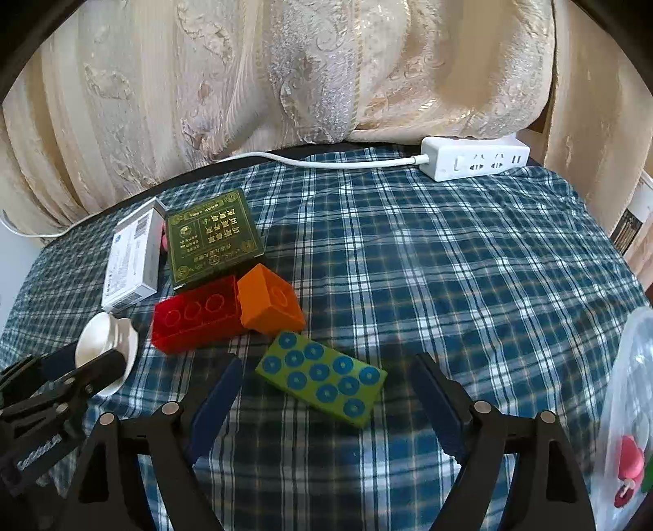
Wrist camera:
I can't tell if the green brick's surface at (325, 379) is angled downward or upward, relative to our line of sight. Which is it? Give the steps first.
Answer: Normal (right, down, forward): (-0.11, -0.67, -0.74)
Result: Upward
